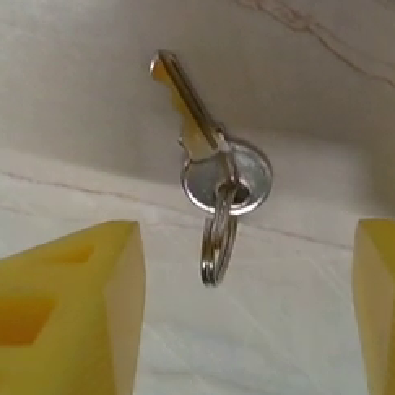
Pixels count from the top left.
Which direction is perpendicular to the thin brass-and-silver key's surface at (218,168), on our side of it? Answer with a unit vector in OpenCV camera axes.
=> (-0.17, 0.67, -0.72)
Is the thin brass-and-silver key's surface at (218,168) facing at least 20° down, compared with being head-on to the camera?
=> yes
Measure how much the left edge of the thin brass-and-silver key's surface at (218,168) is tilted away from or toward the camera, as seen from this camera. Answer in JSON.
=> {"direction": "away", "degrees": 11}
